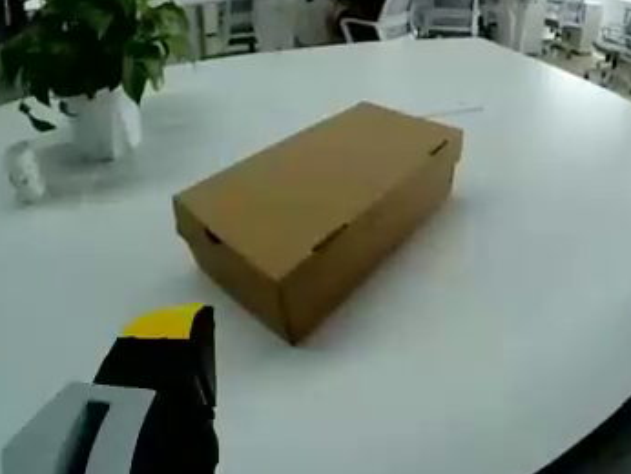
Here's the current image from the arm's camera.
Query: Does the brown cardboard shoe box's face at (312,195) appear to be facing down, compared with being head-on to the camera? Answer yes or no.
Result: No
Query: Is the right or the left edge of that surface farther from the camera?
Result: Left
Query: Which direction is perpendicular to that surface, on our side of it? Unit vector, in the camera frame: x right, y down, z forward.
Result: [-0.09, -0.74, -0.66]
